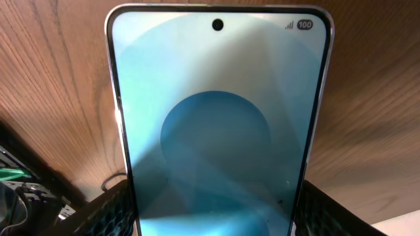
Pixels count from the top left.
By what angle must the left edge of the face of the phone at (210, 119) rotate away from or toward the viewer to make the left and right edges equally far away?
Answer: Turn it toward the viewer by 2 degrees
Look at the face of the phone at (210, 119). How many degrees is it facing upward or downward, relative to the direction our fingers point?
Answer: Up by 6 degrees
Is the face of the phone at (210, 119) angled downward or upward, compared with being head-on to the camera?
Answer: Down
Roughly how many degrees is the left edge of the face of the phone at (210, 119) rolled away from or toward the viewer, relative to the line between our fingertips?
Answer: Away by 1 degree
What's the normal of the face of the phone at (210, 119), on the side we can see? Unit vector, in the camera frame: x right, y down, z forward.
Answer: [-0.03, 0.34, -0.94]
